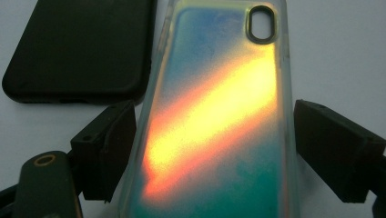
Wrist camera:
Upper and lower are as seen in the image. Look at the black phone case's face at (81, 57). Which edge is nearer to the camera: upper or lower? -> The lower edge
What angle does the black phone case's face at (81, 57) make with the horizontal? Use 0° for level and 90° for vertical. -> 2°
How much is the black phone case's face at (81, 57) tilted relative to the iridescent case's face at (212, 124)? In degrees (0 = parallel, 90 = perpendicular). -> 4°
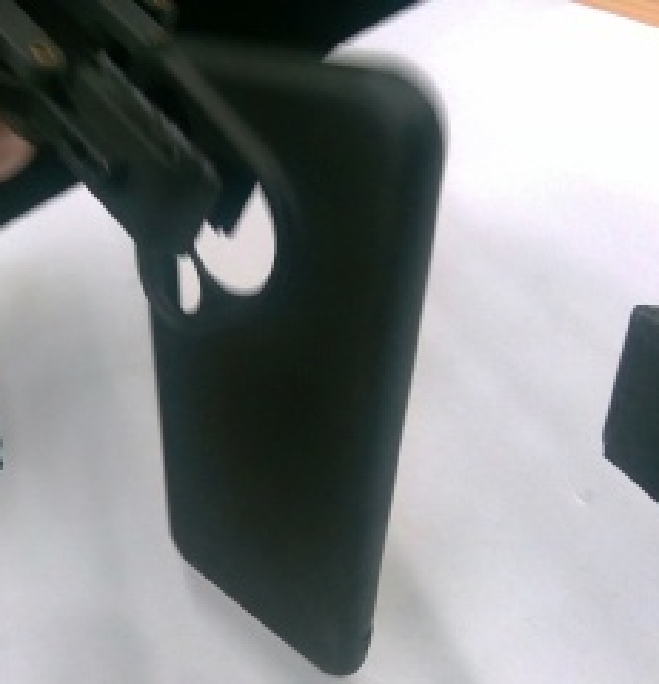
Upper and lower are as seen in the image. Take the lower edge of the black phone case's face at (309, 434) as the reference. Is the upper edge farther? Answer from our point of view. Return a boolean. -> False
